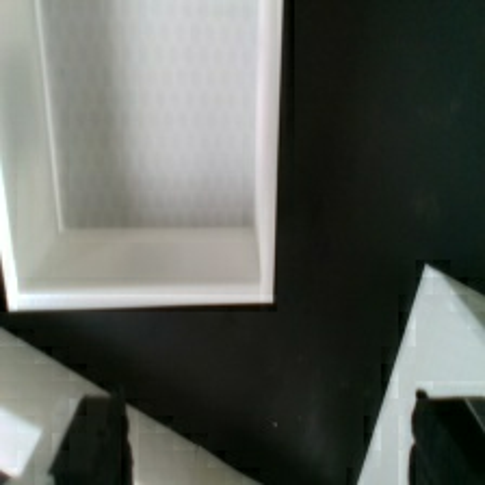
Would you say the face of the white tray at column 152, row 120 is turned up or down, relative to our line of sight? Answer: down
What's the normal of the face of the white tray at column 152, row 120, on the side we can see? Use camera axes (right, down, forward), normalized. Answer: [0.06, 0.36, -0.93]
